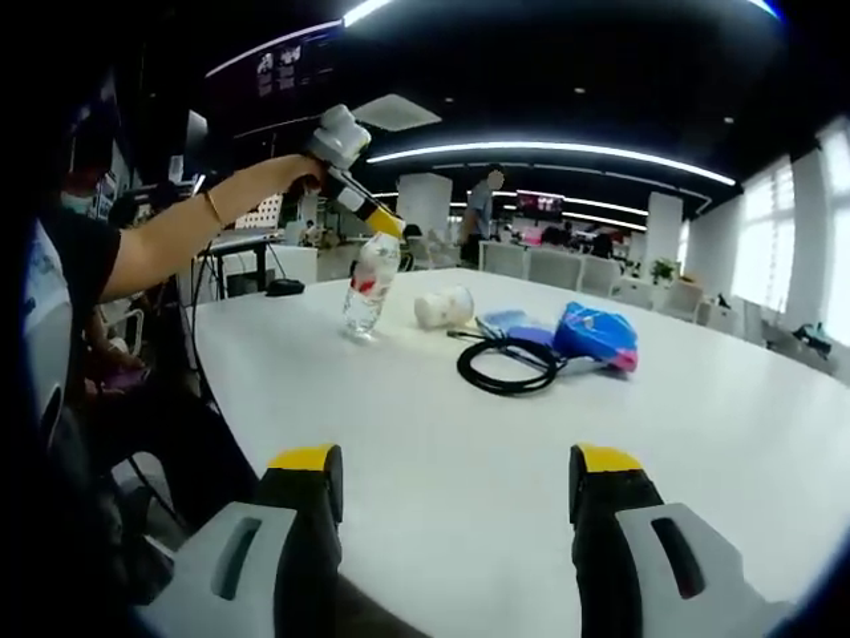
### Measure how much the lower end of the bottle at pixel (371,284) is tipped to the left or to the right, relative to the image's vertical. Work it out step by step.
Ends: lower (354,334); upper (390,234)
Result: to the left by 20 degrees

